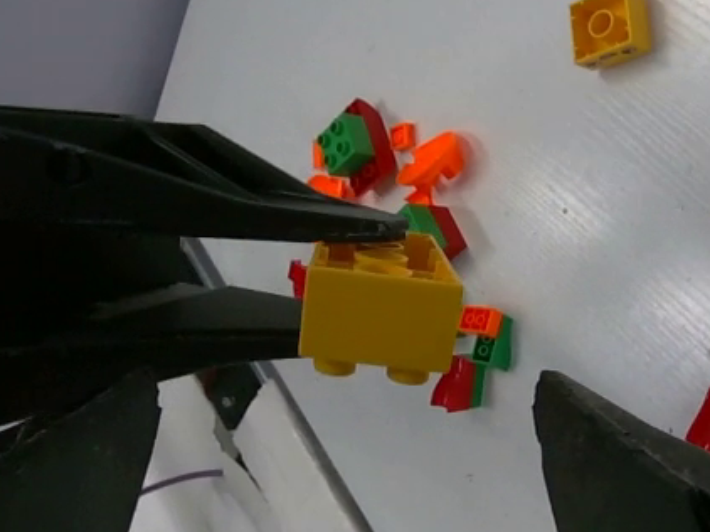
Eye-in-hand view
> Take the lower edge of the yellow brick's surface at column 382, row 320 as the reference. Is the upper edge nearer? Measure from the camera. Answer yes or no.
yes
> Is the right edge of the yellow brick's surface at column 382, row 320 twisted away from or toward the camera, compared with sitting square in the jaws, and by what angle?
1 degree away
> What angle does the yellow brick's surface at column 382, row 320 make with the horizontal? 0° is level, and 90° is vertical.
50 degrees
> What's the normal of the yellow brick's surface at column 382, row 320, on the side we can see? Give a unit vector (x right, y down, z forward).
[-0.02, 0.25, -0.97]
